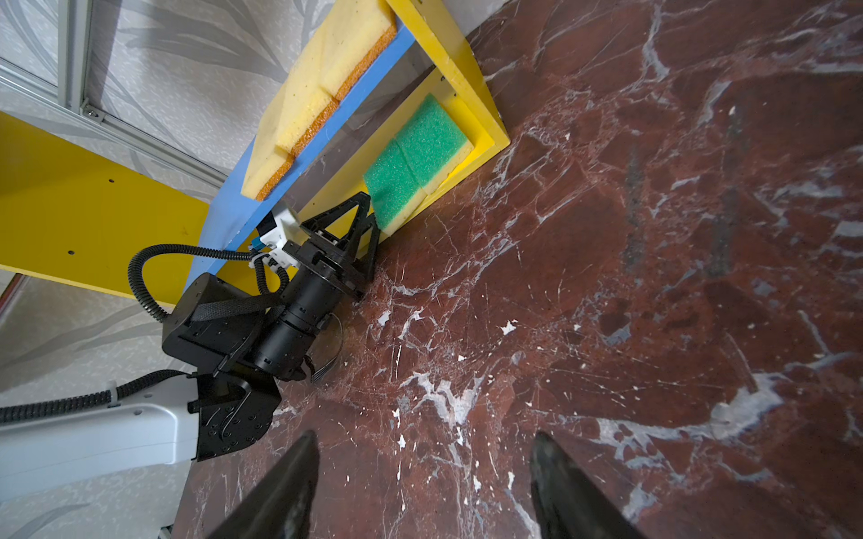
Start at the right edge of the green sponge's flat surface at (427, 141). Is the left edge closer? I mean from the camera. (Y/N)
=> N
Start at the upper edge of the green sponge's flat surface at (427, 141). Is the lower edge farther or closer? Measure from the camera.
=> closer
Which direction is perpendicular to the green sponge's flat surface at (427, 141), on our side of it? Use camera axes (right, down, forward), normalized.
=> x=-0.64, y=-0.31, z=-0.71
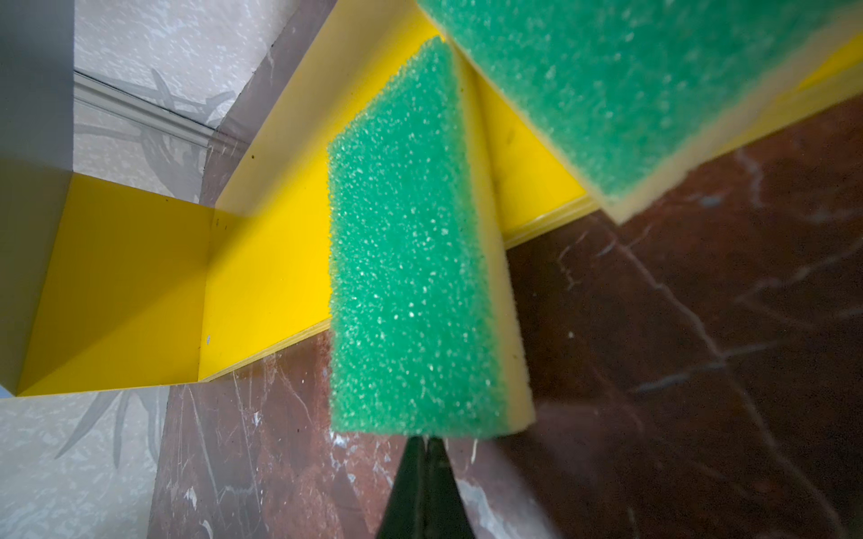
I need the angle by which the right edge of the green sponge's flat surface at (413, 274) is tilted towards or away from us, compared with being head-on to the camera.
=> towards us by 45 degrees
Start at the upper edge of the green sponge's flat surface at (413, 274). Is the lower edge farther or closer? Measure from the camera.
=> closer
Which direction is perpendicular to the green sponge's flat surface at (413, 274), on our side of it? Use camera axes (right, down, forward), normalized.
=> x=-0.66, y=-0.16, z=-0.74
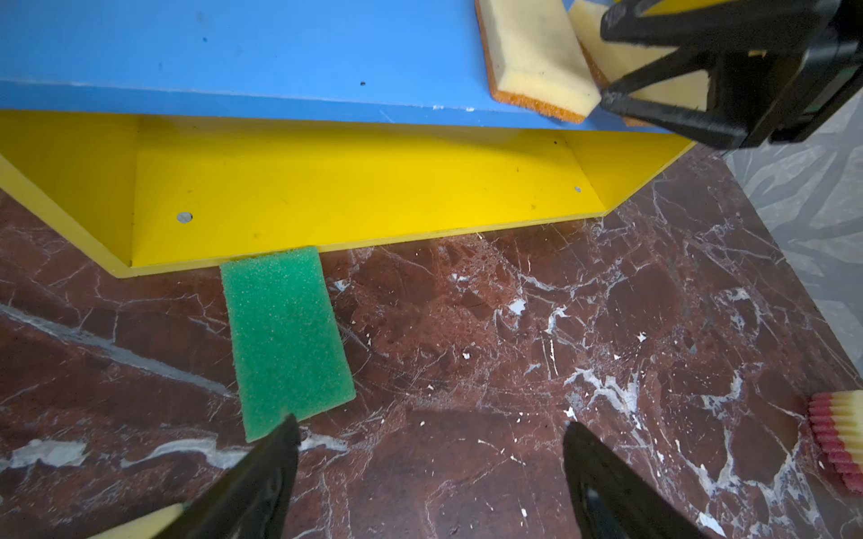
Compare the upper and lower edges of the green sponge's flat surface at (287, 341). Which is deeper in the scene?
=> the upper edge
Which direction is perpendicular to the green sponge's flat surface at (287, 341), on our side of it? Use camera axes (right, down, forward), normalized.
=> x=0.32, y=-0.45, z=-0.83
